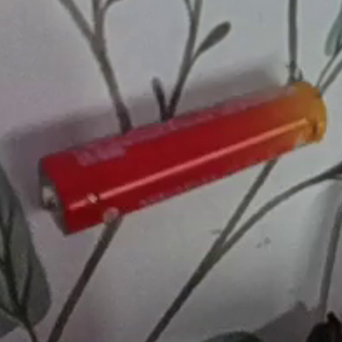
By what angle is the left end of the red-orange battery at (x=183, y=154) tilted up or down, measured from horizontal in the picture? down by 18 degrees
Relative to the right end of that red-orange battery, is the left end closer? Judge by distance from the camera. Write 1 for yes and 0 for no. 1
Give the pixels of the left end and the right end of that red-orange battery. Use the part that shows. (x=42, y=201) and (x=324, y=106)
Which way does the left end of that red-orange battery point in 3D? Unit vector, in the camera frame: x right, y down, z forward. [-0.87, 0.30, -0.39]
